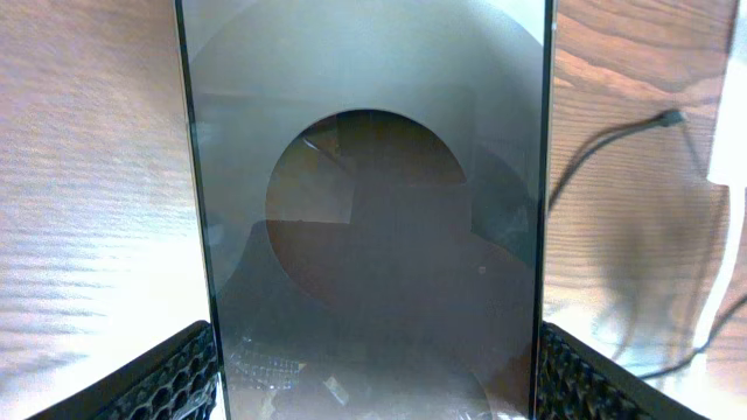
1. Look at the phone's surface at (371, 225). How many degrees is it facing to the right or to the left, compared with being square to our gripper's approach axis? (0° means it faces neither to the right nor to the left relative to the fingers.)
0°
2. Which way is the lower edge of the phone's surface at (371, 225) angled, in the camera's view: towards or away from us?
away
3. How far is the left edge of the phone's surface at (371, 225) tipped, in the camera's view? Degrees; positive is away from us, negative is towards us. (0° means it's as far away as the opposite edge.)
1
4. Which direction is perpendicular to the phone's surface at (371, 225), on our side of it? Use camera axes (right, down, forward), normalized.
(-0.01, 0.18, -0.98)
